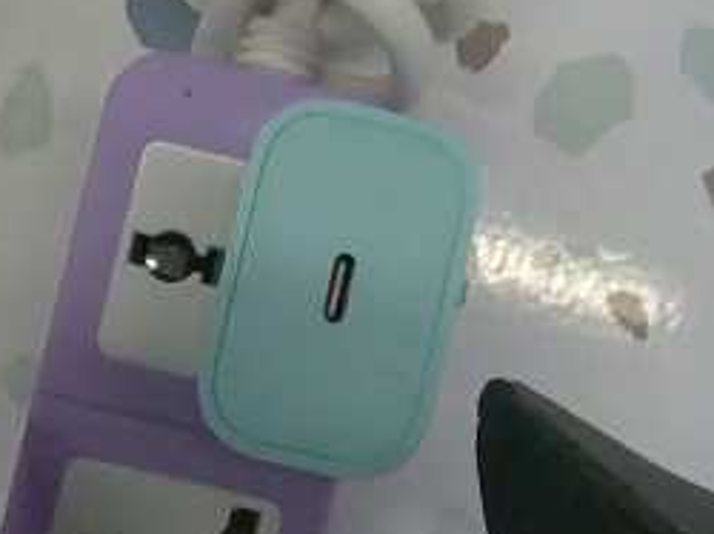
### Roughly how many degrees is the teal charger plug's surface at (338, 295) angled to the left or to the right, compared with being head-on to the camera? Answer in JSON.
{"direction": "right", "degrees": 6}

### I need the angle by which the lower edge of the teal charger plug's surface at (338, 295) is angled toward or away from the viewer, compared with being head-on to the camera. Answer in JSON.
{"direction": "none", "degrees": 0}

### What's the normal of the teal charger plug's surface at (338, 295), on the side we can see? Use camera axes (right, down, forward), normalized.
x=0.12, y=-0.03, z=-0.99

